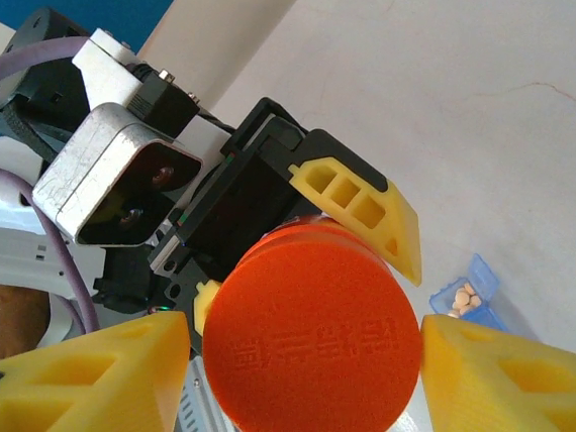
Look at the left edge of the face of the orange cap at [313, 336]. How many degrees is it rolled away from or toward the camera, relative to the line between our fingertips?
Toward the camera by 1 degree.
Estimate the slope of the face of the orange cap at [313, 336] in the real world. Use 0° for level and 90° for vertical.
42 degrees.
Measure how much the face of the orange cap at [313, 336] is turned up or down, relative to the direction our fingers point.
Up by 31 degrees.
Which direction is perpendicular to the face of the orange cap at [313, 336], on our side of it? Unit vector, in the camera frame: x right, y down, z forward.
(-0.02, 0.00, -1.00)
